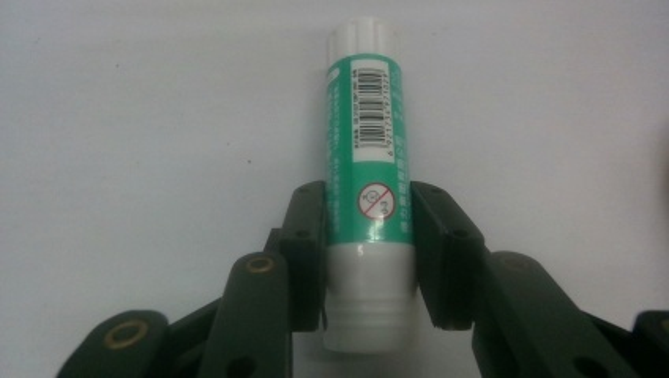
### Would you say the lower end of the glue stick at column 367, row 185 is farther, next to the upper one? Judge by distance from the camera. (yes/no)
No.

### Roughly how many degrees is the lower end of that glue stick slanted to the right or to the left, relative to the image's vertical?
0°.

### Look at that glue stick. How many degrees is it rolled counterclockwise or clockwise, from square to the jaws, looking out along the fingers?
2° clockwise.

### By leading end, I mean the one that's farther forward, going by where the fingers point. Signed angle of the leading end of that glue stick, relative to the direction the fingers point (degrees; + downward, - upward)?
-51

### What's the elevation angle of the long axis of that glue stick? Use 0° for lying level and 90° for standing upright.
5°.

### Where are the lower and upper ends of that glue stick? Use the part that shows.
column 367, row 352 and column 367, row 17

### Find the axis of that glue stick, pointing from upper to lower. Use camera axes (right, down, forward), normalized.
(-0.03, 0.93, -0.36)

